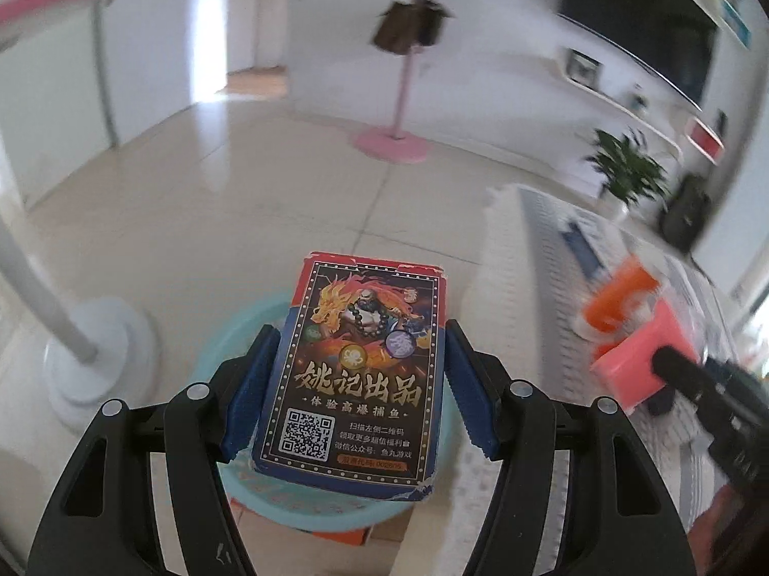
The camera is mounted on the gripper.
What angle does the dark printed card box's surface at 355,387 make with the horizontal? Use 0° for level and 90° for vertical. 9°
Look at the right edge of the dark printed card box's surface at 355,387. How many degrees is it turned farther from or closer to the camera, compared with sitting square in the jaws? 1° closer
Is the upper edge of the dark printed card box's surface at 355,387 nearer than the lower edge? nope
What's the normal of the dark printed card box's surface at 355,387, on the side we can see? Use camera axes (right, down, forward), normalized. x=0.06, y=-0.55, z=-0.83
